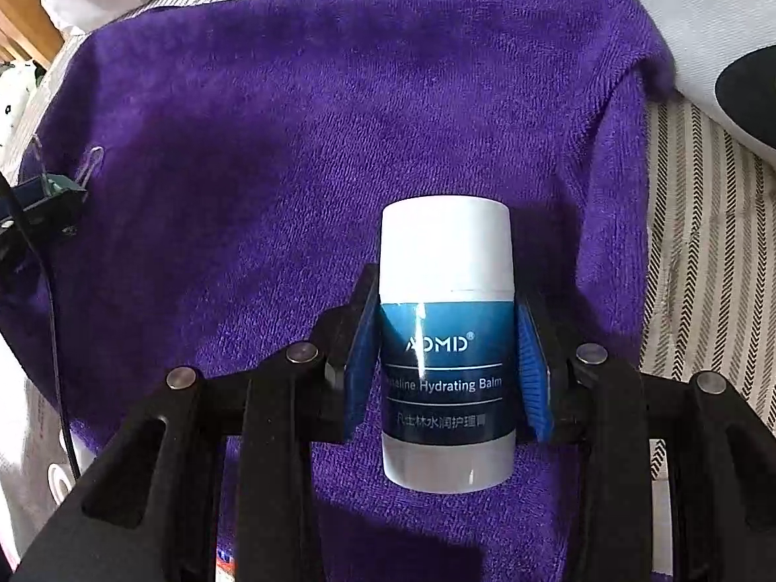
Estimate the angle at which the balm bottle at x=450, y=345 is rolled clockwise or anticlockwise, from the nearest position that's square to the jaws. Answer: Anticlockwise by 2°
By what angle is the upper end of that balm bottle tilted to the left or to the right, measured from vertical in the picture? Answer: To the left by 1°
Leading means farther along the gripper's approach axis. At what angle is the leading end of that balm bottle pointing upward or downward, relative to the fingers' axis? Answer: Upward by 56°
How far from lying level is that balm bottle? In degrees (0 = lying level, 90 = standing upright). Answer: 7°
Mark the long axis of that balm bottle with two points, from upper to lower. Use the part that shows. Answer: x=447, y=196 and x=453, y=493
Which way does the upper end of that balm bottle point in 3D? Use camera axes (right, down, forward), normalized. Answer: x=0.01, y=-1.00, z=0.05
